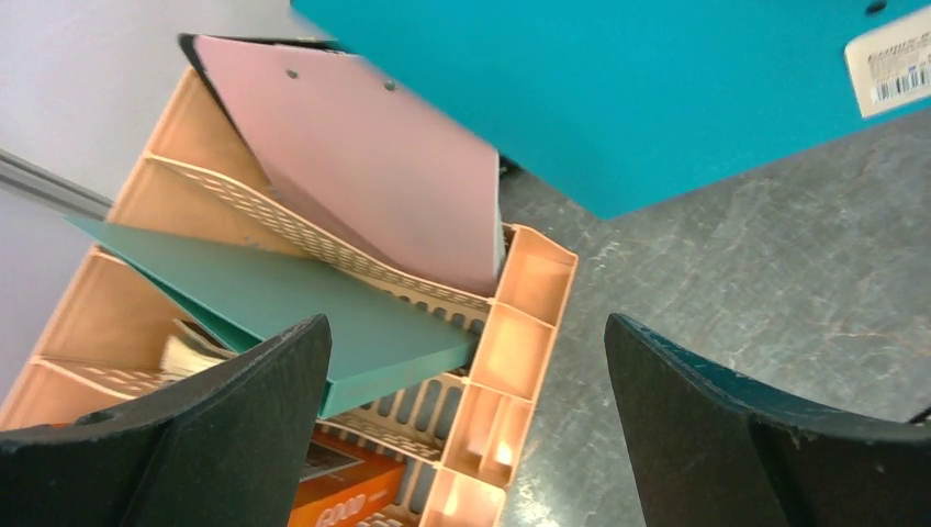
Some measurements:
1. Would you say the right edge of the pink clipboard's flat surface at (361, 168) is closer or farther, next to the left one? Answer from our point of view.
Closer
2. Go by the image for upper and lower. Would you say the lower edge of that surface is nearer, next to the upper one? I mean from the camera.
No
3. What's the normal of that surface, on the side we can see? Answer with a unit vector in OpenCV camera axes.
[-0.26, 0.82, -0.51]
